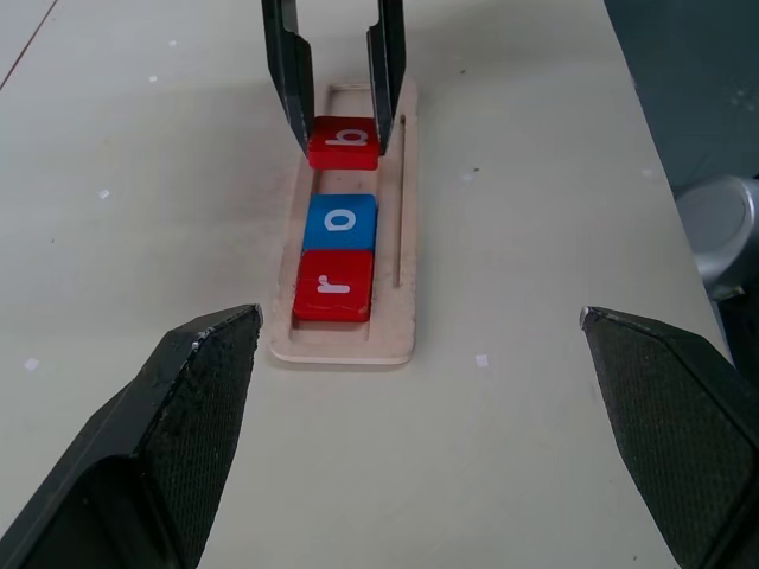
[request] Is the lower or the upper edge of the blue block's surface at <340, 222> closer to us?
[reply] Lower
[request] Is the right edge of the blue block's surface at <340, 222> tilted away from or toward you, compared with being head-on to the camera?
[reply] Toward
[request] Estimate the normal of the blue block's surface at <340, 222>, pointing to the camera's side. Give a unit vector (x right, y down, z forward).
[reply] (-0.07, -0.48, -0.87)
